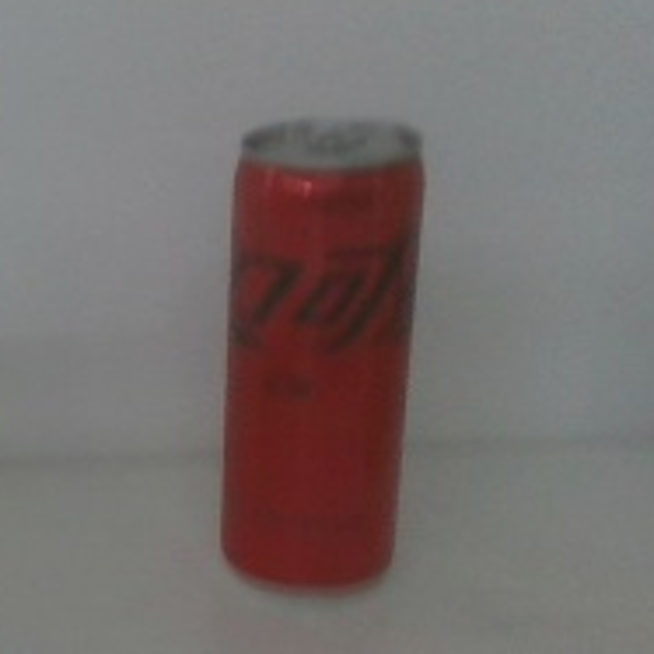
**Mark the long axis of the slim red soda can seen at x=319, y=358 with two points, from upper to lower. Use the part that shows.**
x=332, y=123 and x=307, y=587

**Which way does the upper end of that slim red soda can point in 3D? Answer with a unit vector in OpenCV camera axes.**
x=0.04, y=-0.91, z=-0.40

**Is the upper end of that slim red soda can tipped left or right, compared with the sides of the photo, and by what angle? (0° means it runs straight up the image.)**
right by 3 degrees

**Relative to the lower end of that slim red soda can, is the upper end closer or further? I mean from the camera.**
closer

